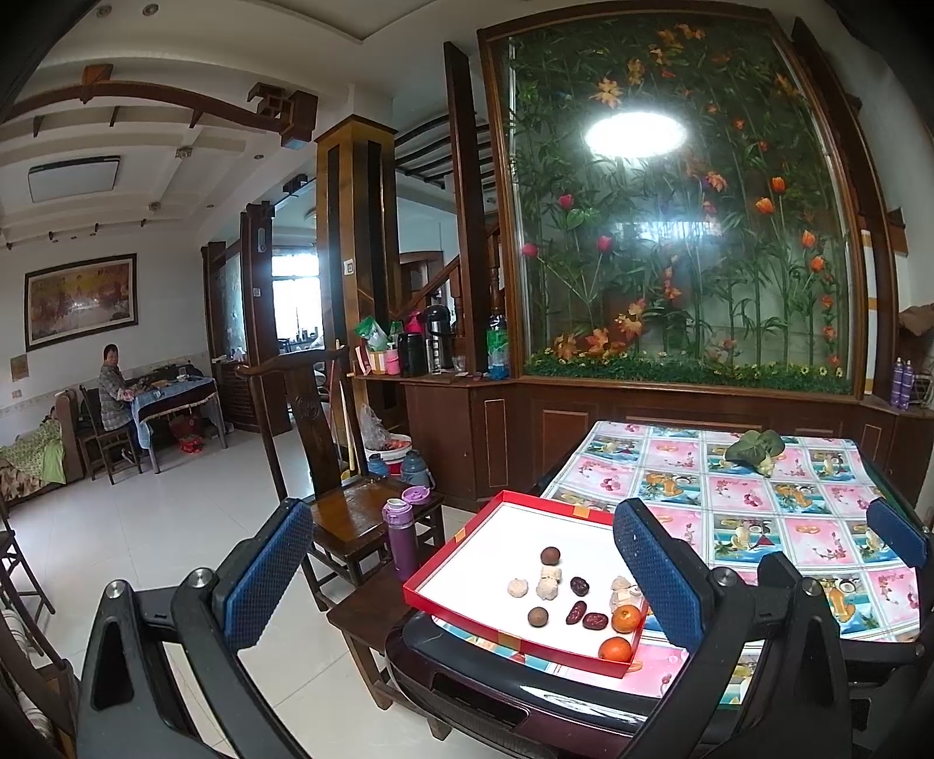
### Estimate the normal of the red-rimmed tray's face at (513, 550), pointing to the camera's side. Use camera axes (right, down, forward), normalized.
[-0.02, -0.98, -0.22]

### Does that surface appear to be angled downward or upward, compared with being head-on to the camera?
up

